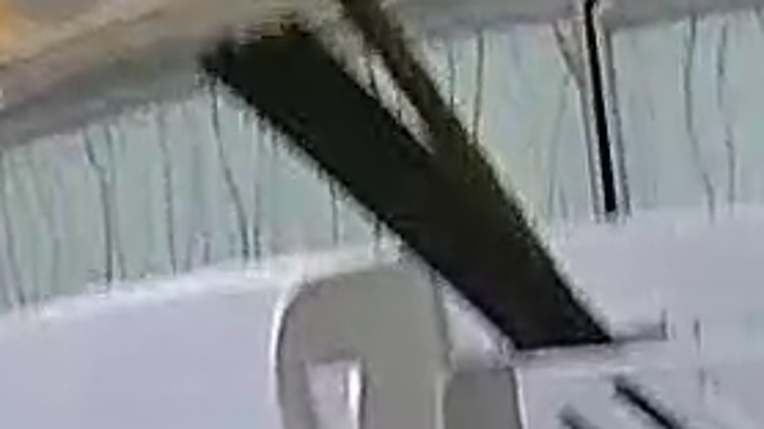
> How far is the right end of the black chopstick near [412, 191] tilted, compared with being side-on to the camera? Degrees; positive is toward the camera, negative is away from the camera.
-12
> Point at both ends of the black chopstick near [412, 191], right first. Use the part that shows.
[588, 361] and [231, 29]
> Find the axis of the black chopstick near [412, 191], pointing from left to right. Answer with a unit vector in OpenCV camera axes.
[0.70, 0.68, 0.20]
